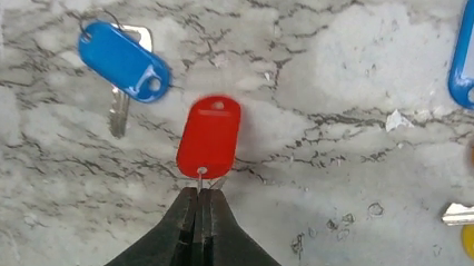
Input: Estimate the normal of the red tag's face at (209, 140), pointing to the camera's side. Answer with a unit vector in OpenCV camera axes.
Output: (0.24, -0.60, -0.76)
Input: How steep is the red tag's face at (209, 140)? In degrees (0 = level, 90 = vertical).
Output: 46°
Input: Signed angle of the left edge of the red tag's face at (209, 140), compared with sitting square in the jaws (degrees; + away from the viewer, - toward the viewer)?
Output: -11
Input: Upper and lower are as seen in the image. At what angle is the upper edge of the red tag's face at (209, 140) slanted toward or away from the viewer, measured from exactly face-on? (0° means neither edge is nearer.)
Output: Away from the viewer by 37°
